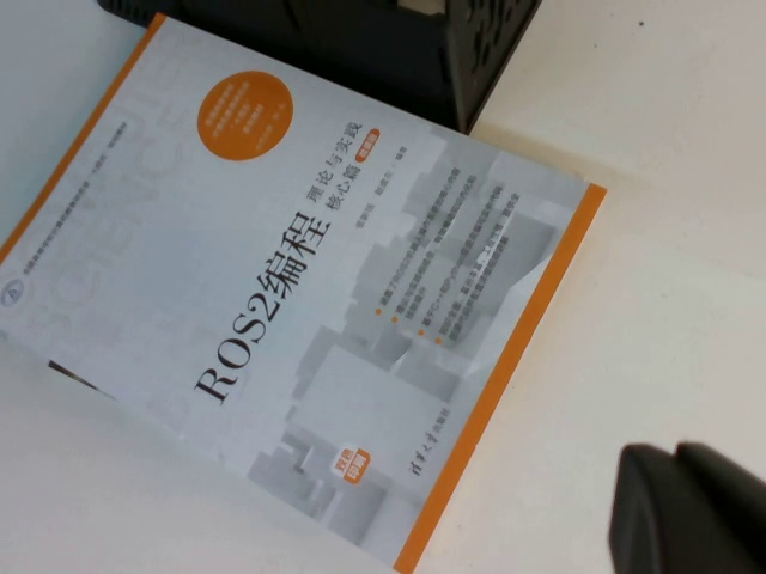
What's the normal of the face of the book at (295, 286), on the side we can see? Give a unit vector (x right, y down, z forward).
x=-0.18, y=-0.32, z=-0.93
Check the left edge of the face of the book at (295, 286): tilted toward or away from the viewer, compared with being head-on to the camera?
Away.
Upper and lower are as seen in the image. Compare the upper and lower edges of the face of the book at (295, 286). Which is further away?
Upper.
